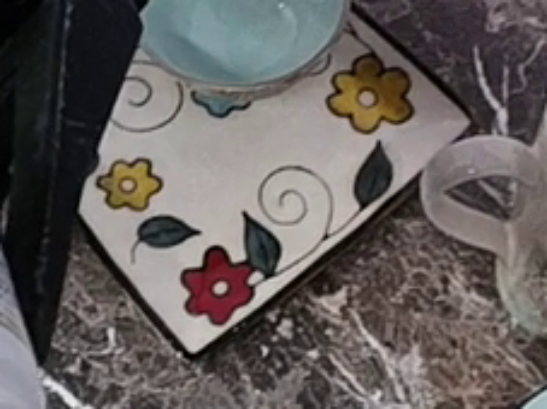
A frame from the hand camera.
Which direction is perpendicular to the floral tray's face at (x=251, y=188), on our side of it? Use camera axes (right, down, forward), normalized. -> x=-0.03, y=-0.46, z=-0.89
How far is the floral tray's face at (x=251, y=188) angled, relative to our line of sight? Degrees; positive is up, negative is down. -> 28
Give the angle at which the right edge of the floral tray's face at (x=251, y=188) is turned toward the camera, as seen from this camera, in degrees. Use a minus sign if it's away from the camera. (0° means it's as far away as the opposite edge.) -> 4
